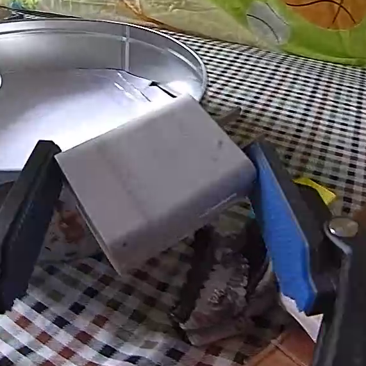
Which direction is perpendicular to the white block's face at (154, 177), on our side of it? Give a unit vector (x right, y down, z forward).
x=0.09, y=-0.43, z=-0.90
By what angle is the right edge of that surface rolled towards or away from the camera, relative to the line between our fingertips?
away by 1°
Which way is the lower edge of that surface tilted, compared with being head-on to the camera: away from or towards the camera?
towards
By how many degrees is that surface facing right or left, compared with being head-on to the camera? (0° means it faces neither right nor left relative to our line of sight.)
right by 2°
